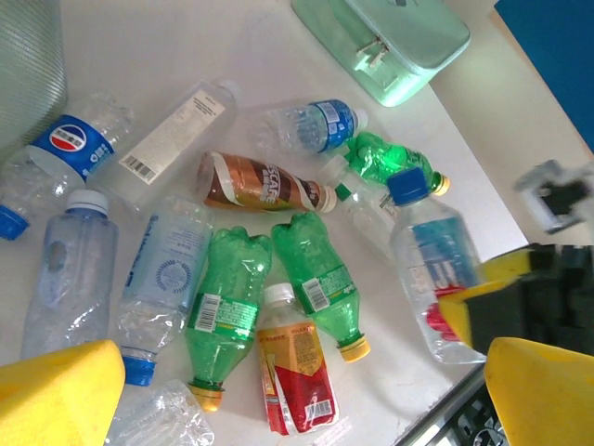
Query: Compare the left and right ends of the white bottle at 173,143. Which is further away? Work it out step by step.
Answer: Ends: left 111,203; right 233,85
Axis, right to left (right, down, forward): (-0.44, 0.72, -0.54)
Result: Right
